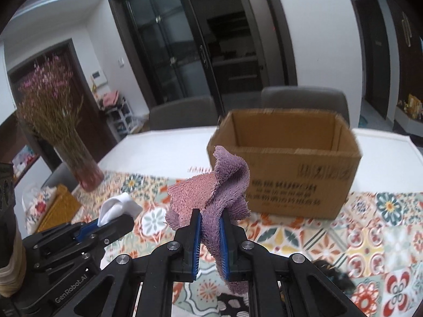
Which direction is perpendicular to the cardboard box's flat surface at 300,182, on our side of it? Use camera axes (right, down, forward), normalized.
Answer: [-0.37, 0.61, -0.70]
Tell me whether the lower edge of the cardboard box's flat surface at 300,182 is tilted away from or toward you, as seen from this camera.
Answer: away
